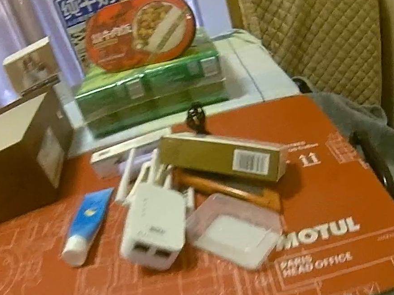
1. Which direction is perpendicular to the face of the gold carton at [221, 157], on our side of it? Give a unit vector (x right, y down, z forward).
x=-0.40, y=0.10, z=-0.91
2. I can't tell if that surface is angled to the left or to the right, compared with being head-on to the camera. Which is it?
To the left
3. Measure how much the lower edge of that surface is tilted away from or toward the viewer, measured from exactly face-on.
Away from the viewer by 8 deg
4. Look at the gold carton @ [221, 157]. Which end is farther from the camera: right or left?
The left end
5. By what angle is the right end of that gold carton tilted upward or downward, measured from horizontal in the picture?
Downward by 10 deg
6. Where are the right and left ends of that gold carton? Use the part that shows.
[285, 169] and [156, 147]
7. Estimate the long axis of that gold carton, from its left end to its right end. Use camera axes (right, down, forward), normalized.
x=0.92, y=0.14, z=-0.37
